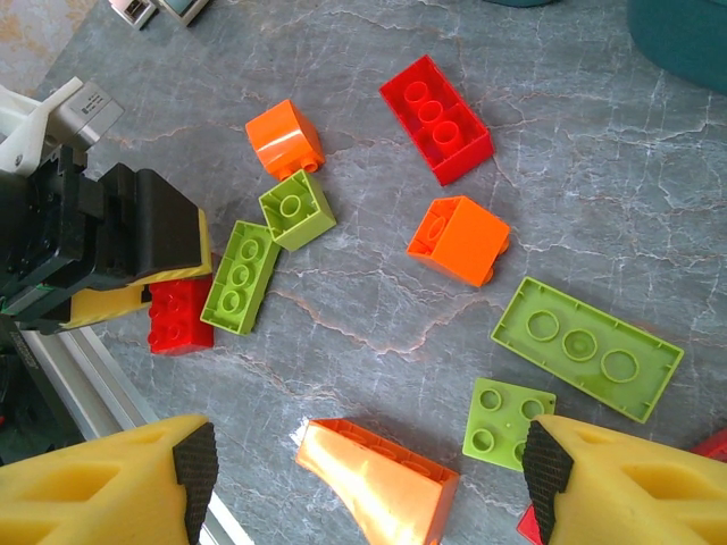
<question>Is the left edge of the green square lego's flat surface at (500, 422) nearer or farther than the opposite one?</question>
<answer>Farther.</answer>
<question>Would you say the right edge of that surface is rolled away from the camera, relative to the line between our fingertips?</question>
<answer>No.</answer>
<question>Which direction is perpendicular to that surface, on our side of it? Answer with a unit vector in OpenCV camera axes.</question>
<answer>(-0.43, -0.30, -0.85)</answer>
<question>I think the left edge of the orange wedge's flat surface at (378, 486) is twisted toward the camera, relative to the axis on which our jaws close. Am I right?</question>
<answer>No.</answer>
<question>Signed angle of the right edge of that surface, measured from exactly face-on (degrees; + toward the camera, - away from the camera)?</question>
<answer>23</answer>
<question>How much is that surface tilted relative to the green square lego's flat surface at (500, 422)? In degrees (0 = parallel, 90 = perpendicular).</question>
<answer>3°.</answer>
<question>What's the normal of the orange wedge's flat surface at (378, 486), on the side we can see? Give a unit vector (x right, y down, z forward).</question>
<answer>(-0.42, -0.25, -0.87)</answer>
